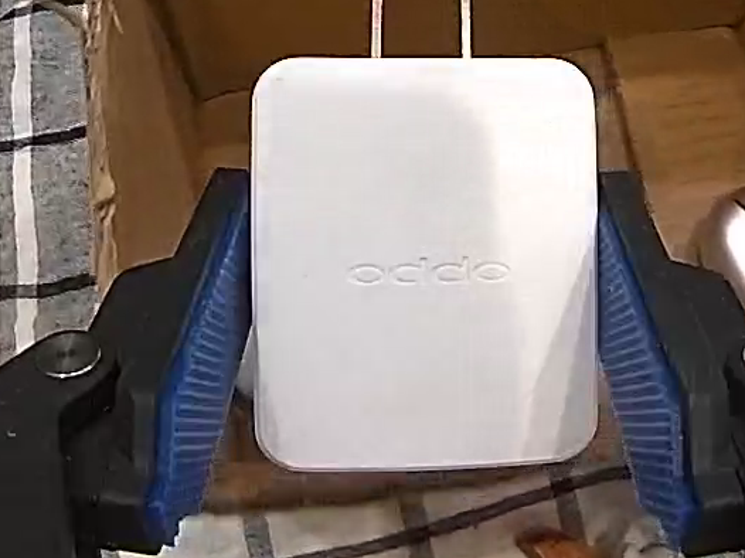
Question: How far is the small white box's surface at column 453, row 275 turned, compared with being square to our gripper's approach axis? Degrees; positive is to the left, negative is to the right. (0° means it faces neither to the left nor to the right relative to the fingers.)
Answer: -4

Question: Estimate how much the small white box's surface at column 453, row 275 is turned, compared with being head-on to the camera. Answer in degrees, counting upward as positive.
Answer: 5

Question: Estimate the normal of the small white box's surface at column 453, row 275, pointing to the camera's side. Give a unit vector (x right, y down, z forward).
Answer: (0.01, -0.09, -1.00)

